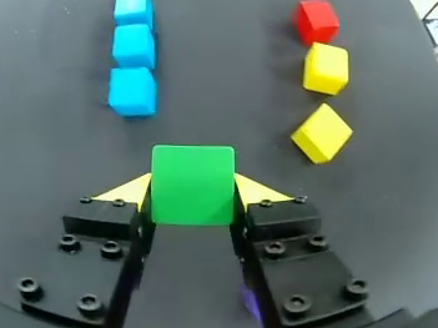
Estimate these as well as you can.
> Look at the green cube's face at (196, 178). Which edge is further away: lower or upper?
The upper edge
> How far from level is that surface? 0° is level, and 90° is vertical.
10 degrees
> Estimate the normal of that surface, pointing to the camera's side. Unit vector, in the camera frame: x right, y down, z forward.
[0.07, -0.25, -0.97]
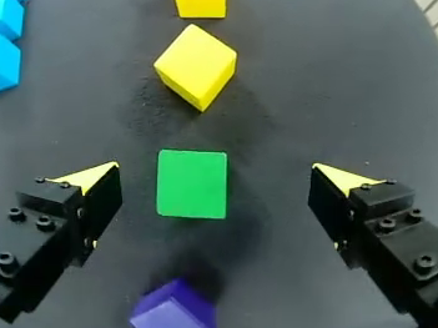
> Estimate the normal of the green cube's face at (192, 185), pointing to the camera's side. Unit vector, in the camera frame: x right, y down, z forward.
[0.00, -0.03, -1.00]
